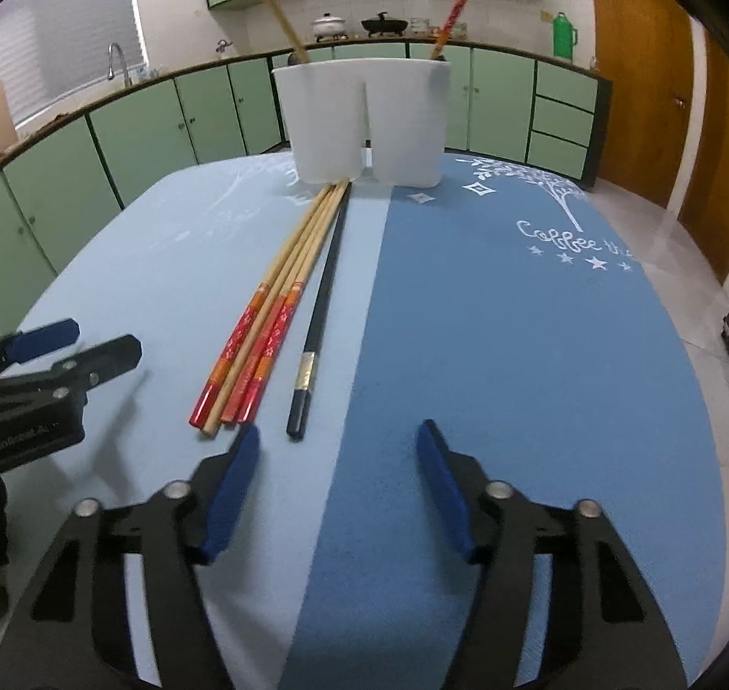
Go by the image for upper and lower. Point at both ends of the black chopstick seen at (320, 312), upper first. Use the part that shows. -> (349, 183) and (293, 442)
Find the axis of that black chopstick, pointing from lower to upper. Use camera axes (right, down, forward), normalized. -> x=0.06, y=-0.77, z=0.64
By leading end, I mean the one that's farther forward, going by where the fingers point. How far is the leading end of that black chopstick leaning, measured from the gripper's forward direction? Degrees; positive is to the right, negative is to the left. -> 8
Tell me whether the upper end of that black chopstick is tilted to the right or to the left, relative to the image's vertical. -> Right.
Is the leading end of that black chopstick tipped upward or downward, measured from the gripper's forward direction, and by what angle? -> 36° up.
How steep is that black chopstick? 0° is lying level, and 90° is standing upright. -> 1°.
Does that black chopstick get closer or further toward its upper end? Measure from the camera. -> Further.
